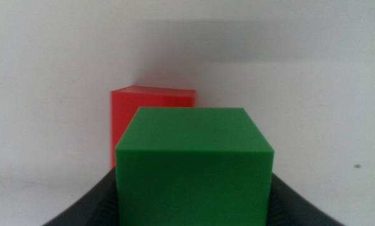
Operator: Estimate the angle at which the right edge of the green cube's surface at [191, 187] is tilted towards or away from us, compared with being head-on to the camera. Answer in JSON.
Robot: {"direction": "away", "degrees": 3}
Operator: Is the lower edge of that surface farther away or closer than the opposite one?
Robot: farther away
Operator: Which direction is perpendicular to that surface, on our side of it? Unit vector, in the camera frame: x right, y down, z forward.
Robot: x=0.03, y=0.27, z=-0.96
